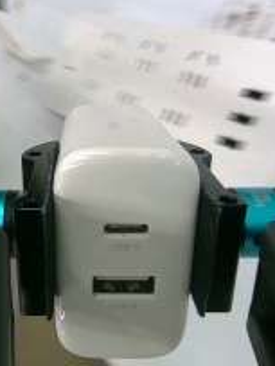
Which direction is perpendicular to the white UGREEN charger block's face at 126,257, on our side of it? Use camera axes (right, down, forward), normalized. x=0.14, y=0.34, z=-0.93
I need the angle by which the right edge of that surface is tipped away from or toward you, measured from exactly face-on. 7° away
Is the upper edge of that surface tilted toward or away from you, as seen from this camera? toward
